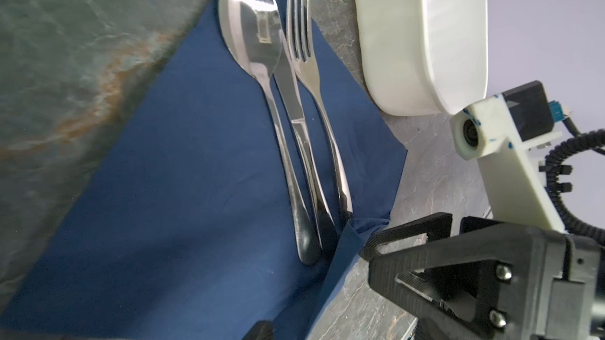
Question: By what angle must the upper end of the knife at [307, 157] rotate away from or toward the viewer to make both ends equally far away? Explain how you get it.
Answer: Ends: upper [275, 36]; lower [334, 258]
Axis, lower to upper (right, down, forward): [-0.27, -0.95, -0.13]
Result: Turn it 6 deg away from the viewer

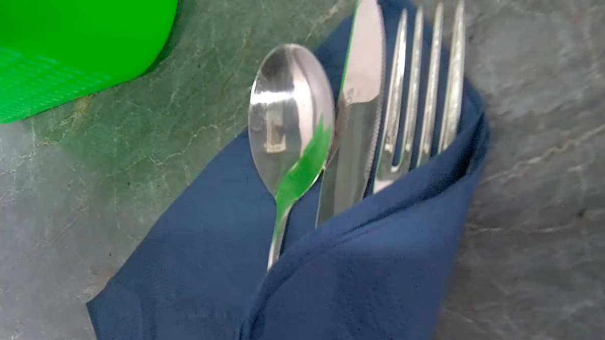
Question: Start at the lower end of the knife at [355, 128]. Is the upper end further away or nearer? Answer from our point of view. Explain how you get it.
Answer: Ends: upper [378, 0]; lower [336, 228]
Axis, lower to upper (right, down, forward): [0.17, -0.97, 0.20]
Result: Further away

